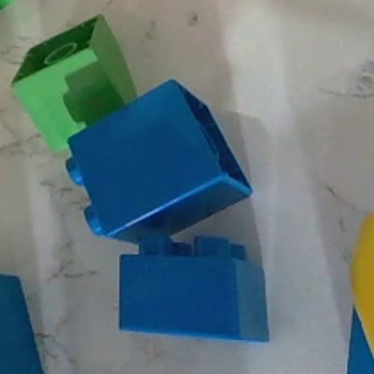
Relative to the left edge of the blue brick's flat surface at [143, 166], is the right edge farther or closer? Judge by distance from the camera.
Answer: Closer.
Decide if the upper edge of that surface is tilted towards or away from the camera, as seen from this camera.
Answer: Away from the camera.
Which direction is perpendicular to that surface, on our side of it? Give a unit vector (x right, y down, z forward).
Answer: (-0.32, -0.15, -0.94)
